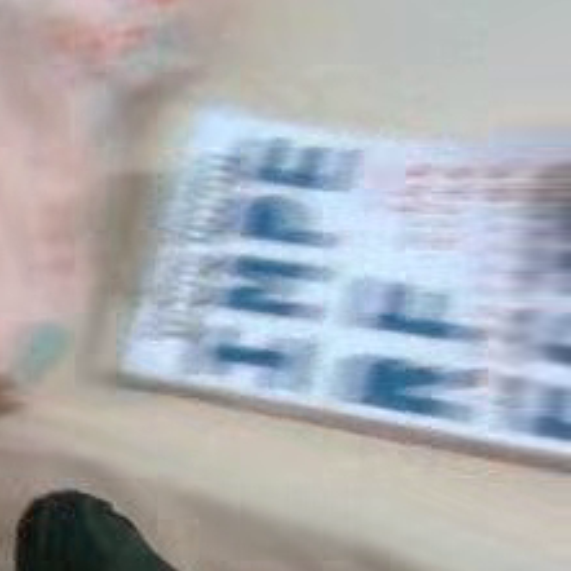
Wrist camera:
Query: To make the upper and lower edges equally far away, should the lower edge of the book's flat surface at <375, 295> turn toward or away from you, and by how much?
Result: turn it 34° away from me
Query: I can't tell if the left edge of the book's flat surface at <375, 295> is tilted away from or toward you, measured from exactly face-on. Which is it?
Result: toward
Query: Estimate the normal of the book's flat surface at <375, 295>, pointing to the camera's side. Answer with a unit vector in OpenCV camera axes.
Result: (0.23, -0.54, -0.80)
